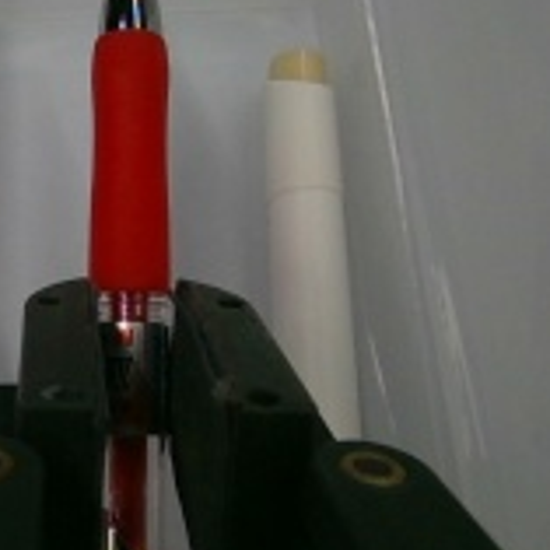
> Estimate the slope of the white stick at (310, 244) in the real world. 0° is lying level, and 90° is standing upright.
2 degrees
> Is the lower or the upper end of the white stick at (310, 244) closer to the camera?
The lower end
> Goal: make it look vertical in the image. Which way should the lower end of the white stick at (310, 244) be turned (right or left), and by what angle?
Turn it 6 degrees left
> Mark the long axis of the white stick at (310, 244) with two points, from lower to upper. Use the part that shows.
(328, 437) and (290, 49)
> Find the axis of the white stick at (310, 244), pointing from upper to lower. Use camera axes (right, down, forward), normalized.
[0.08, 0.95, -0.29]
